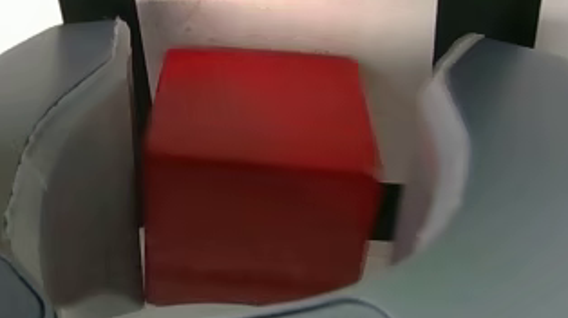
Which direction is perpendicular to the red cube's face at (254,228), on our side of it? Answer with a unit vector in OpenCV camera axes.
(-0.02, 0.51, -0.86)
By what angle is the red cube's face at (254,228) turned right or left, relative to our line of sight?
4° left.
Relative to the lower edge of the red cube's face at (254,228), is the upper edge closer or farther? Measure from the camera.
Closer.
